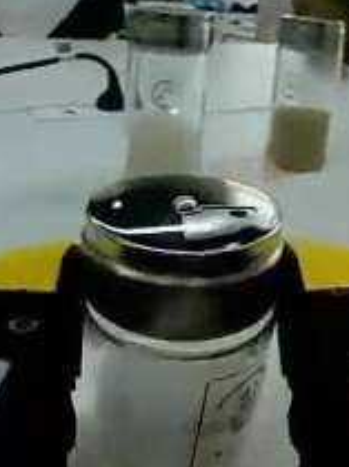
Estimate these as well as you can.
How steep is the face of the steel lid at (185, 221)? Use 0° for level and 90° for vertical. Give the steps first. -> Normal (right, down, forward): [0.02, -0.85, -0.53]
Up: [0.08, -0.86, -0.50]
Result: 4°
